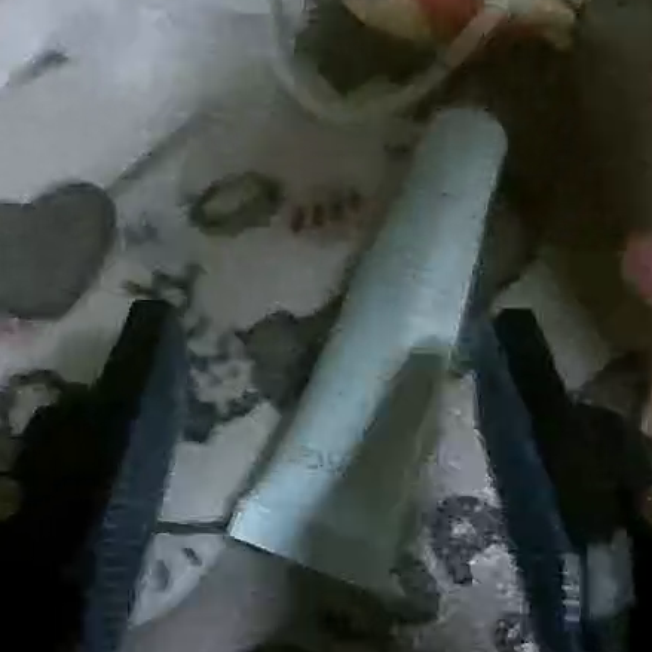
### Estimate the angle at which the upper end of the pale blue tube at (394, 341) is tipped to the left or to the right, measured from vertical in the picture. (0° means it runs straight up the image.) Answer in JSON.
{"direction": "right", "degrees": 19}

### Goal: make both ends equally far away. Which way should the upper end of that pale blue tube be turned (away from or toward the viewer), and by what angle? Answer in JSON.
{"turn": "toward", "degrees": 23}

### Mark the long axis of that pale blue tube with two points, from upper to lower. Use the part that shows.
(471, 108) and (309, 569)

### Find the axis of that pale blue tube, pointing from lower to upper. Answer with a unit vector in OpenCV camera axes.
x=0.34, y=-0.87, z=0.35

